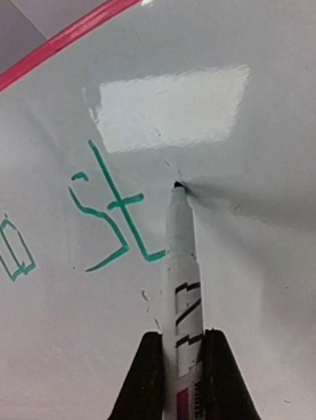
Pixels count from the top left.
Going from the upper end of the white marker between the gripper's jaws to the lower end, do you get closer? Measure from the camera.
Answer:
Yes.
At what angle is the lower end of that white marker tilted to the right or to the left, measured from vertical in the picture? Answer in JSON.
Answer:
{"direction": "right", "degrees": 1}
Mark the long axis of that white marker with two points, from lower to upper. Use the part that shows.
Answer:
183,419 and 180,182
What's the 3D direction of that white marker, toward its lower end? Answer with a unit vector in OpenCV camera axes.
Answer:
(-0.04, 0.66, -0.75)
